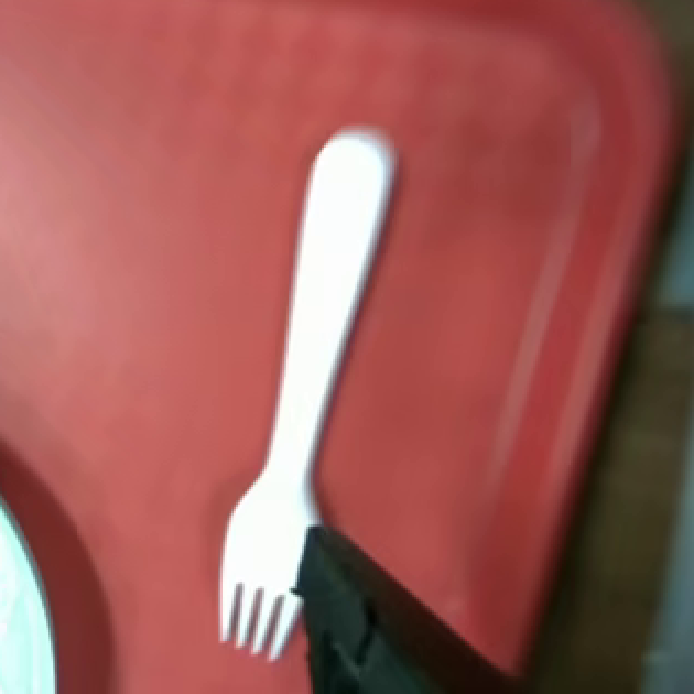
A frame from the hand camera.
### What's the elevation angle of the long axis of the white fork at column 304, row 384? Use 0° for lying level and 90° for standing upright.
0°

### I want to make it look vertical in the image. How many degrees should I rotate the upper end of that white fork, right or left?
Turn it 14° left

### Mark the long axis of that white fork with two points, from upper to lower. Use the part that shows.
column 366, row 130 and column 239, row 648

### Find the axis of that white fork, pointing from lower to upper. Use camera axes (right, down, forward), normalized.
[0.24, -0.97, -0.01]

